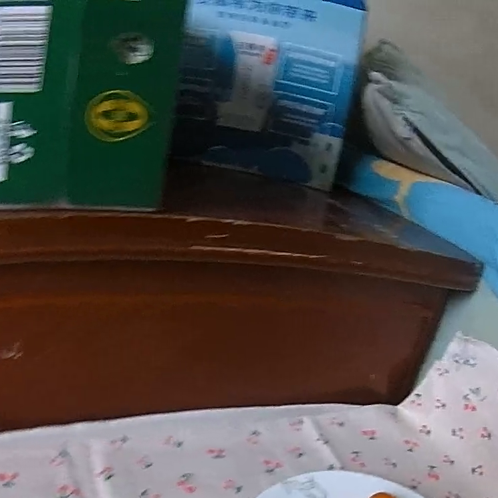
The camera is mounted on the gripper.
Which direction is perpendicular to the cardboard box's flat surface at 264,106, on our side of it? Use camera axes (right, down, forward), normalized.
(-0.02, 0.27, -0.96)

